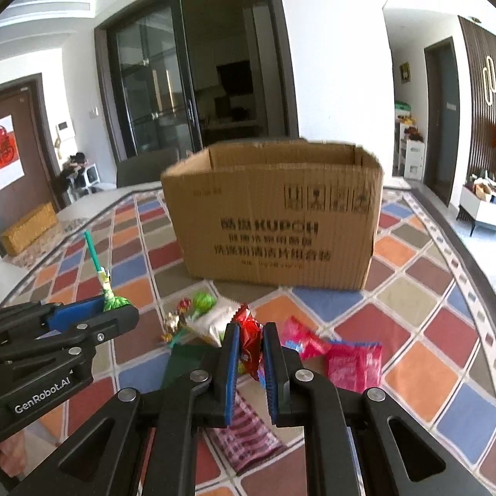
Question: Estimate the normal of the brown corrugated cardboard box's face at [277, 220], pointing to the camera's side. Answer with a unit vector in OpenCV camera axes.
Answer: x=-0.26, y=0.58, z=-0.77

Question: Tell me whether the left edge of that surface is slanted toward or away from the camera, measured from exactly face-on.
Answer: Away

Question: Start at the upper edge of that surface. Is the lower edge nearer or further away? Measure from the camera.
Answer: Further away

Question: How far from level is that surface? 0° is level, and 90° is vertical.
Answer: 88 degrees

